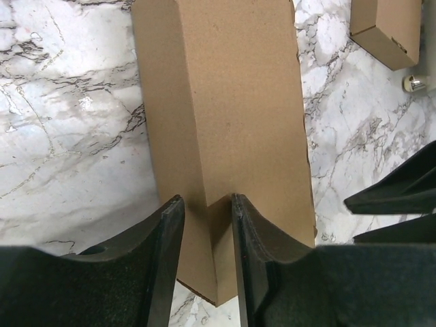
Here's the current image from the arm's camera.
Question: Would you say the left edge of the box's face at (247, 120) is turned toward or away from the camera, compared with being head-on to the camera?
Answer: Toward

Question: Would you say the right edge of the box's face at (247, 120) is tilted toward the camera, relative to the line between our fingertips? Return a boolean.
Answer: False

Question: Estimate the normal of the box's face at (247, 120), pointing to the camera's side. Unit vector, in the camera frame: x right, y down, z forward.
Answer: [0.58, 0.01, -0.82]

